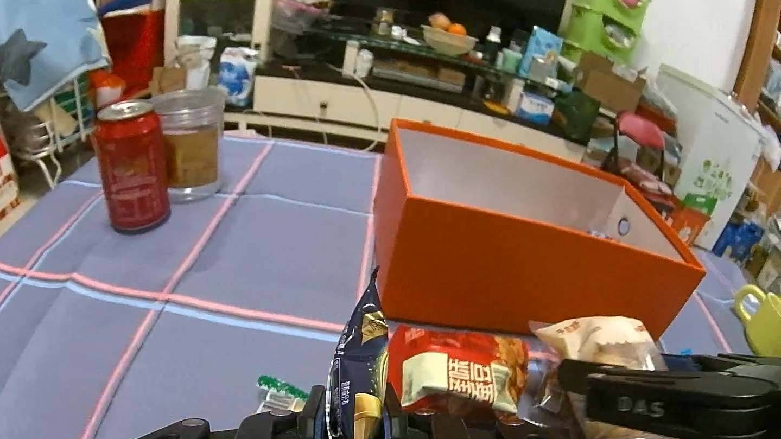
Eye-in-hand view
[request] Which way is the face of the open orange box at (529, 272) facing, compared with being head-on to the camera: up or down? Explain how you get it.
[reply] Normal (right, down, forward): (0.03, 0.52, -0.85)
Result: Down
